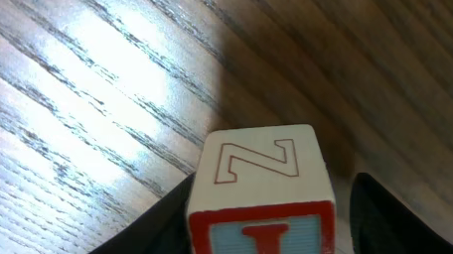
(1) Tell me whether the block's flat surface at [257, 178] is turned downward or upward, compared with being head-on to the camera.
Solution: upward
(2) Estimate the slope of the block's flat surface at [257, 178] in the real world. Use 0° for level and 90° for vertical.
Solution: 89 deg
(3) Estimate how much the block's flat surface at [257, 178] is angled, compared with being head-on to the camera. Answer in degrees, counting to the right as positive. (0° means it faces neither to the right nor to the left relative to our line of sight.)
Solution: -8
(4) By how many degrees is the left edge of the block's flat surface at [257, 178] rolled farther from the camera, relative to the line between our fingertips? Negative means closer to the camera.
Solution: 4
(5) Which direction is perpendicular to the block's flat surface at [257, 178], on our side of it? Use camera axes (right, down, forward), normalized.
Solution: [-0.13, -0.86, -0.50]
